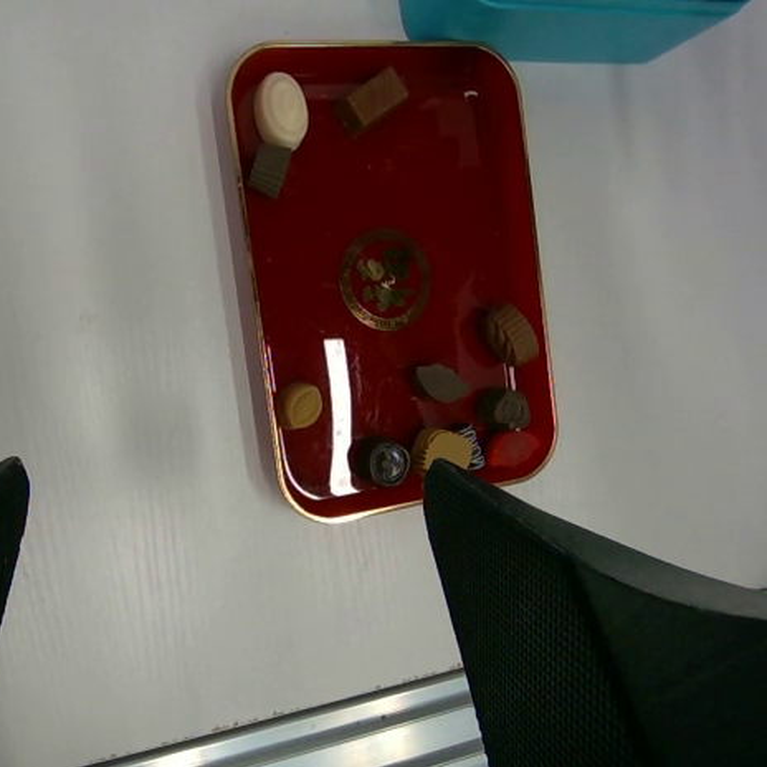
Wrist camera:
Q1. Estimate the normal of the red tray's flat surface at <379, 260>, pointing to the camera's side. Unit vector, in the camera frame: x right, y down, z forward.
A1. x=0.46, y=-0.01, z=-0.89

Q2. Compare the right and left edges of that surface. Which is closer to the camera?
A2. Left

